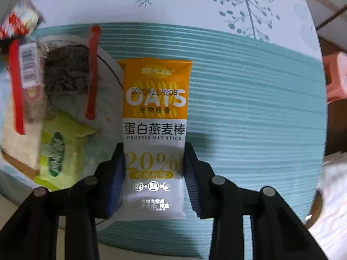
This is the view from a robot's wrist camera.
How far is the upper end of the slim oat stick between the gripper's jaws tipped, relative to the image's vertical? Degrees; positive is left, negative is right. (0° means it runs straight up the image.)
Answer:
-3
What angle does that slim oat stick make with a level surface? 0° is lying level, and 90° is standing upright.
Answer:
1°
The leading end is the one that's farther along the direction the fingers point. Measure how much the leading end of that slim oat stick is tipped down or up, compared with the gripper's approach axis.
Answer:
up by 71°
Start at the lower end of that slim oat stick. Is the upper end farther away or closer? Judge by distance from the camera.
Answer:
closer
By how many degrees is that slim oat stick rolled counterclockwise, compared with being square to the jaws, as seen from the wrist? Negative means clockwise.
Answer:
-3
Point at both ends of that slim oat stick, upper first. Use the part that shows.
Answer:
158,58 and 150,223
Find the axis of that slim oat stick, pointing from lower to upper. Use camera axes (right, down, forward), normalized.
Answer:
[0.05, -1.00, -0.08]
